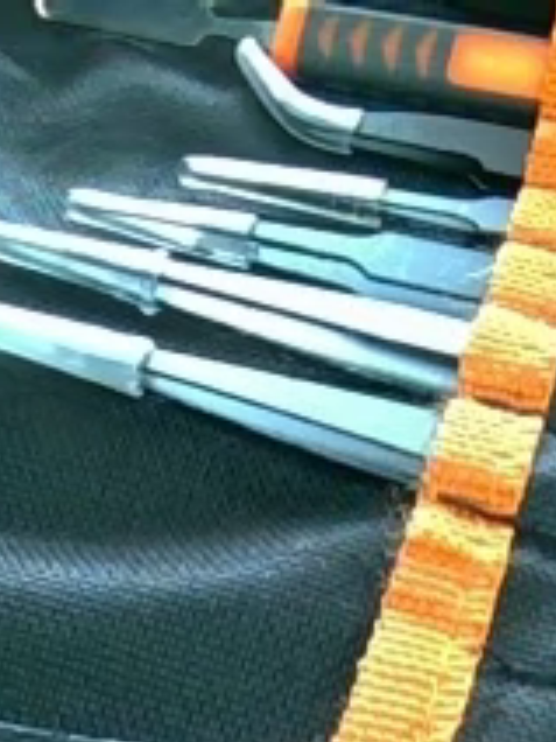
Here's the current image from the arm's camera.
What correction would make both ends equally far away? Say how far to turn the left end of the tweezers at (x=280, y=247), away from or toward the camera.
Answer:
turn it 8 degrees toward the camera
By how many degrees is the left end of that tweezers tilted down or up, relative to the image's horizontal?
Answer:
11 degrees up
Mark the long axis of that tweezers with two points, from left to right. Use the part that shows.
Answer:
(x=67, y=207) and (x=487, y=287)
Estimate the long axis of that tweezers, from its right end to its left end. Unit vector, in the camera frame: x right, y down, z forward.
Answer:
x=-0.98, y=-0.18, z=0.13
